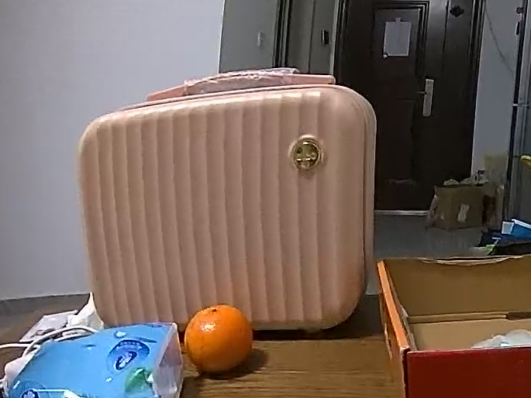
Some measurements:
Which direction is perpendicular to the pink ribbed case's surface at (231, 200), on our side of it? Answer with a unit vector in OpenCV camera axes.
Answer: [-0.28, 0.16, -0.95]
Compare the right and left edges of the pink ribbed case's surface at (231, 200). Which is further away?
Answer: the left edge
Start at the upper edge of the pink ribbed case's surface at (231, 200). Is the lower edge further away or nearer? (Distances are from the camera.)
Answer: further away
